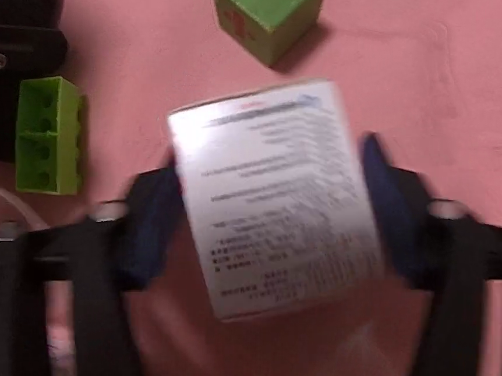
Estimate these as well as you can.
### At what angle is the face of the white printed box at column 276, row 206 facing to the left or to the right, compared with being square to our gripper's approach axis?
4° right

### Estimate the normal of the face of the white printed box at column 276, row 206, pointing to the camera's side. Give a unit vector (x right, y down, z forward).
[-0.01, -0.01, -1.00]

